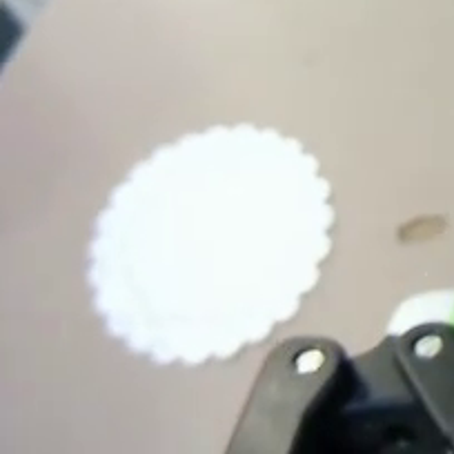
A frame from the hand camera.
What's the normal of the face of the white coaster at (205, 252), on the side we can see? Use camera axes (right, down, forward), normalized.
x=-0.43, y=-0.54, z=-0.72

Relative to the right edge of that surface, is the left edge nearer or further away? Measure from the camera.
further away

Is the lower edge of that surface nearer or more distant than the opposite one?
nearer

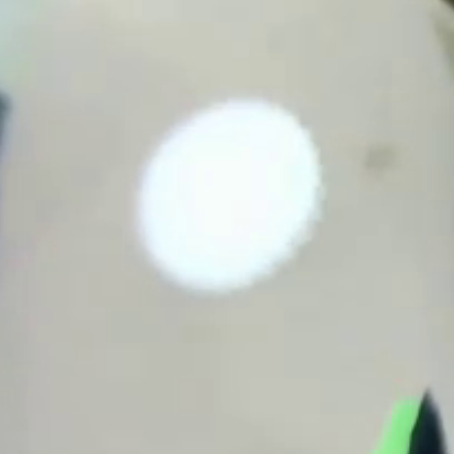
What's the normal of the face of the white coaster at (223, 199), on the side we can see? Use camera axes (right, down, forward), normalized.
x=-0.40, y=-0.39, z=-0.83

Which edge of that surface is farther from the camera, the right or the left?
left

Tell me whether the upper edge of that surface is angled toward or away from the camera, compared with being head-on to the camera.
away

